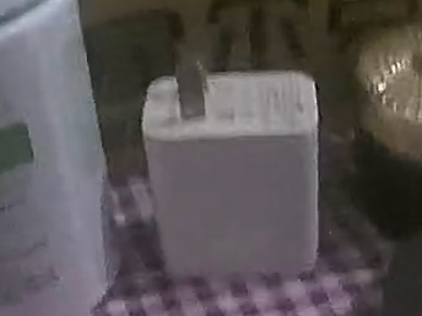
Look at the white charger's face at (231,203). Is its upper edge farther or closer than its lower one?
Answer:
Closer
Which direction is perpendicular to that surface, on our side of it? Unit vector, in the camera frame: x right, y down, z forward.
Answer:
x=0.00, y=0.56, z=-0.83
